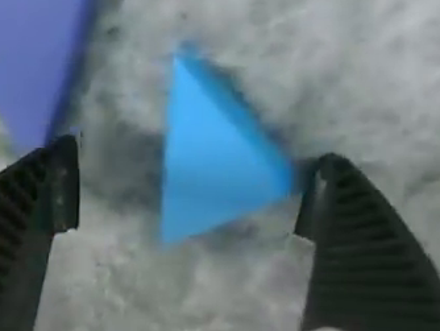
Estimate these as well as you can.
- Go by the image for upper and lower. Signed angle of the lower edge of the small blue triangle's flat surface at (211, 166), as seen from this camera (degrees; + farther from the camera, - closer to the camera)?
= 35
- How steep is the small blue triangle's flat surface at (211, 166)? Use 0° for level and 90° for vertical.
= 3 degrees
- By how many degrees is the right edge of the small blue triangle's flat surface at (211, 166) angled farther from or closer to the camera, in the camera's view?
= 3 degrees closer
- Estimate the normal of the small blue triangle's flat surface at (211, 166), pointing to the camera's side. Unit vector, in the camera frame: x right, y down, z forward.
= x=-0.03, y=0.57, z=-0.82
